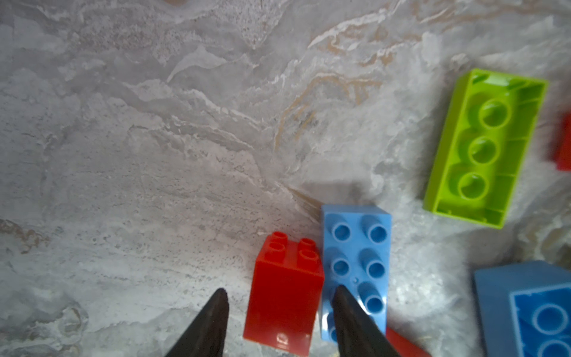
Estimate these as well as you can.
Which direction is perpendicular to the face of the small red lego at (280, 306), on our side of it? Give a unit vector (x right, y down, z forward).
(-0.11, 0.04, -0.99)
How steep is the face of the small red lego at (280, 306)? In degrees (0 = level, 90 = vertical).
2°.
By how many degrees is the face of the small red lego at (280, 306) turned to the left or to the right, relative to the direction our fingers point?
Left by 9°.
